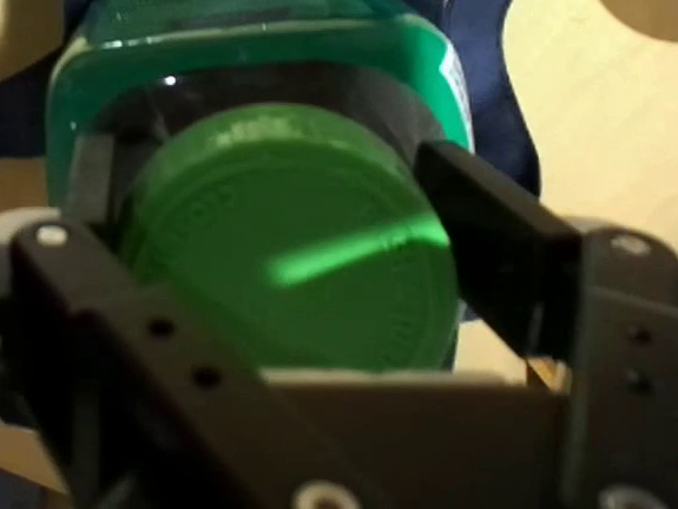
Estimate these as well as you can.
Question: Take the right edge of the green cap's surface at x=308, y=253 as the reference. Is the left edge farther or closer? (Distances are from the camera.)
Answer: closer

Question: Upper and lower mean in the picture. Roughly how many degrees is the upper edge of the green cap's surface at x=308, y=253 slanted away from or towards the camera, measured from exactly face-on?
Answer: towards by 20°

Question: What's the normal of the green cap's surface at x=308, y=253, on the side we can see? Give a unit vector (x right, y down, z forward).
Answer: (0.25, 0.34, -0.91)

